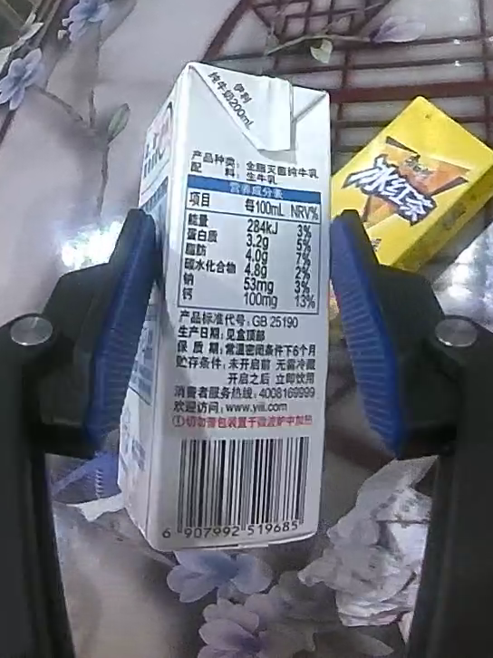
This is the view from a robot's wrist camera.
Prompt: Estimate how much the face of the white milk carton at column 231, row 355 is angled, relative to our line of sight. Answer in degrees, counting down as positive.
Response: 4

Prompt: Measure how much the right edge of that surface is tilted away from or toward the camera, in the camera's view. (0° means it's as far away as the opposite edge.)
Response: away by 18 deg

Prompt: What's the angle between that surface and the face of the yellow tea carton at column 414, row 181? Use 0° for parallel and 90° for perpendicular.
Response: 45 deg

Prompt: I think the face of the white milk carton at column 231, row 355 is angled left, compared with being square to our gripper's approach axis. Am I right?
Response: no

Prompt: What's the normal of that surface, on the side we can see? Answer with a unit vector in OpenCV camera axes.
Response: x=0.33, y=0.02, z=-0.95

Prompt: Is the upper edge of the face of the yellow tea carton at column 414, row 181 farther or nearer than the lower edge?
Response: farther

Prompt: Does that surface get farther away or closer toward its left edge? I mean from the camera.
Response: farther away

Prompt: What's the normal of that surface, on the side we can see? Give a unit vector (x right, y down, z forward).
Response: x=-0.41, y=-0.20, z=-0.89

